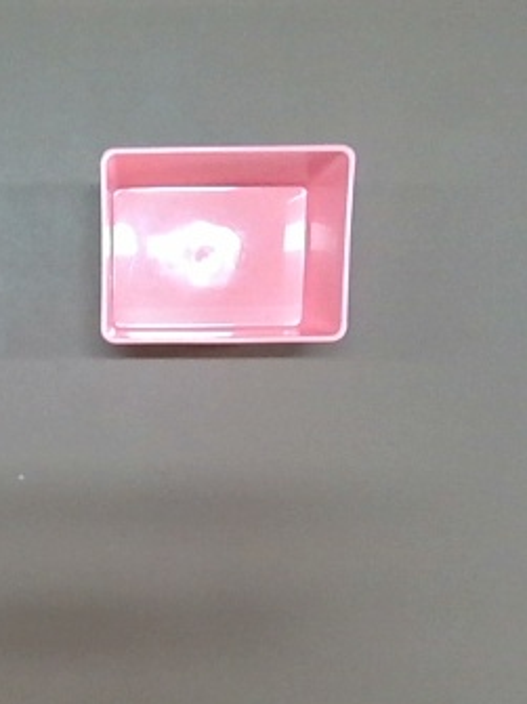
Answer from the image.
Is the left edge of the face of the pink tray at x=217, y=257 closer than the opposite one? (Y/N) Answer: Y
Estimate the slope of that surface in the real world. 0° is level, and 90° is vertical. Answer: 1°
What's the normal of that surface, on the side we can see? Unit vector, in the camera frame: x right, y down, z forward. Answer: x=0.22, y=0.03, z=-0.98
